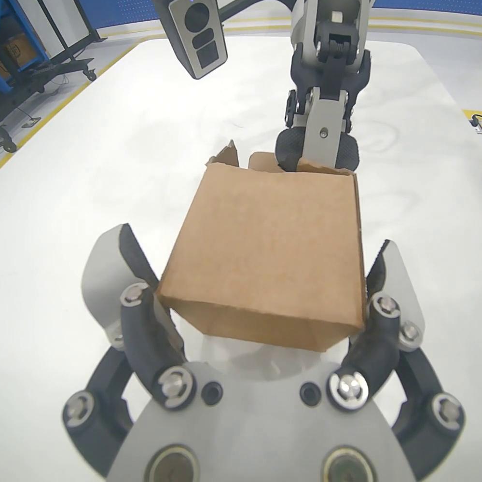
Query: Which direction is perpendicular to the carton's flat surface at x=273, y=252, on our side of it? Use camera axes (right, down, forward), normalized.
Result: [-0.09, -0.51, -0.86]
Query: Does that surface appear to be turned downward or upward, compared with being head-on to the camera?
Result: up
